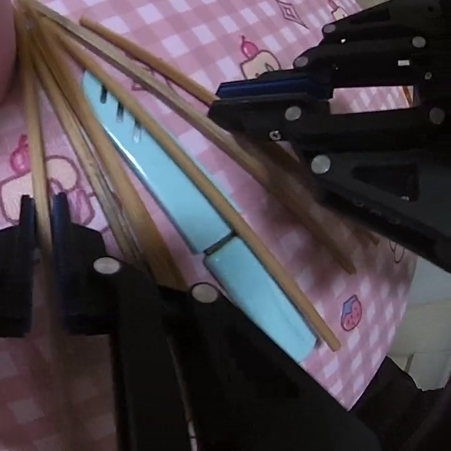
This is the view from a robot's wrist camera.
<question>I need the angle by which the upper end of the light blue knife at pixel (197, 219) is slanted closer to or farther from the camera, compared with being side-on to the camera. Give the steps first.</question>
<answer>Ends: upper (78, 79); lower (300, 362)
Axis, lower to upper (right, down, forward): [-0.61, -0.75, -0.25]
Result: 14° closer</answer>
